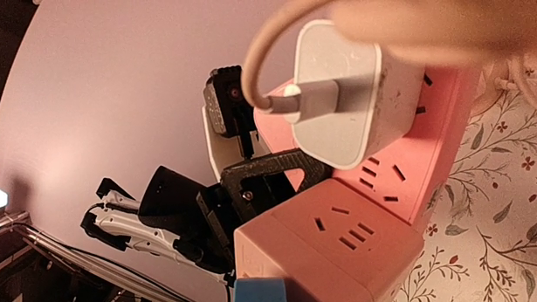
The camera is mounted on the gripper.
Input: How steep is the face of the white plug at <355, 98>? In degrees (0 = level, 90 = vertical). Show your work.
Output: Normal (right, down, forward): [-0.65, 0.31, -0.69]
Up: [-0.90, -0.43, -0.12]
Result: 58 degrees
